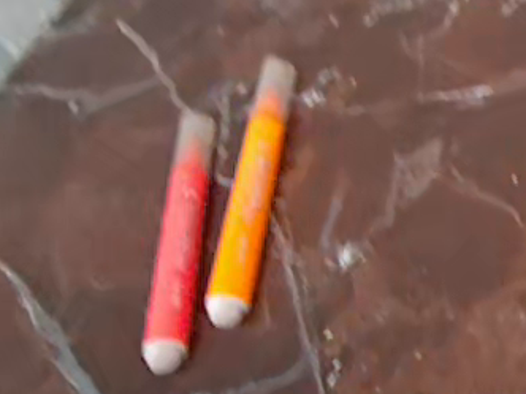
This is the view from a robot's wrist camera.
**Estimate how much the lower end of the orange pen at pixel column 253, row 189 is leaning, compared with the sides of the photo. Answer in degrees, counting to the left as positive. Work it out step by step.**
Ends: lower column 223, row 328; upper column 282, row 58
Result: 12

